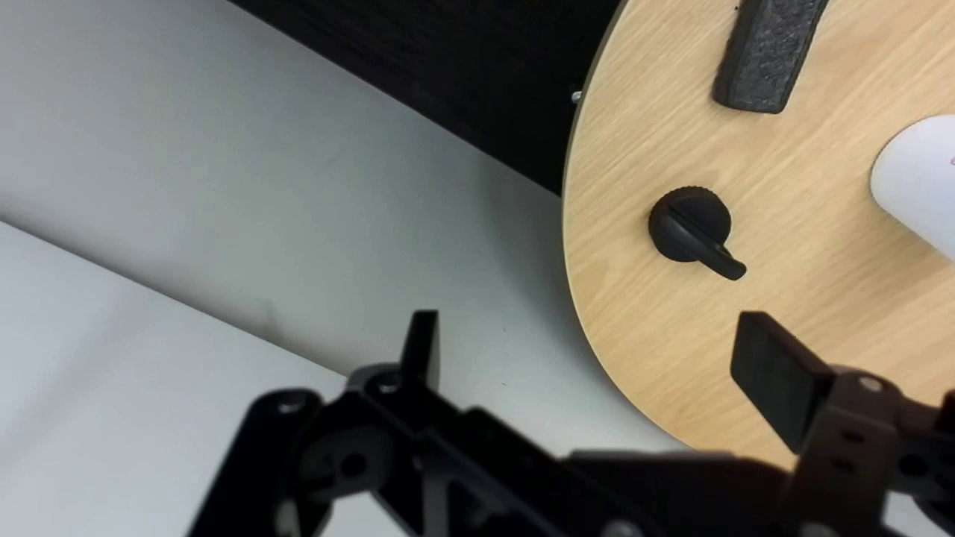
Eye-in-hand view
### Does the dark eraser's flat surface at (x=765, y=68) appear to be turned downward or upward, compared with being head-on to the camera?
down

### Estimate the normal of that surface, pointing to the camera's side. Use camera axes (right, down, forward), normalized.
[-0.08, 0.51, -0.86]

